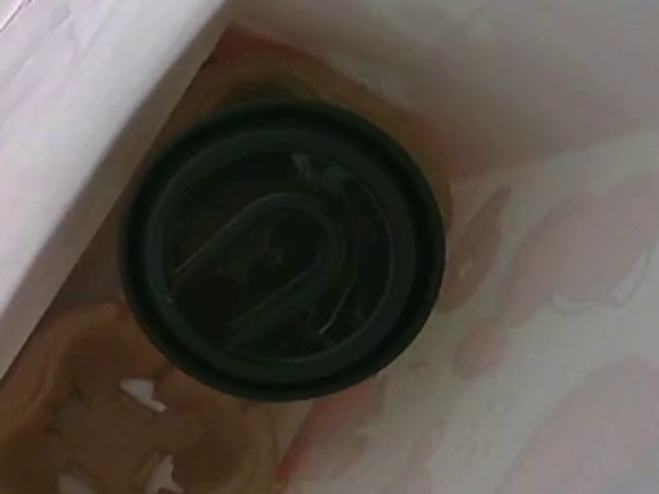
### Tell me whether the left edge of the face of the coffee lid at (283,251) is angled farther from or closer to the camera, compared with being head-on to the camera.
closer

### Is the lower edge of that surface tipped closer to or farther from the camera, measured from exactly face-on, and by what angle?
4 degrees farther

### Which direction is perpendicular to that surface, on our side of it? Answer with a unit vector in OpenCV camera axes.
(0.19, 0.07, -0.98)

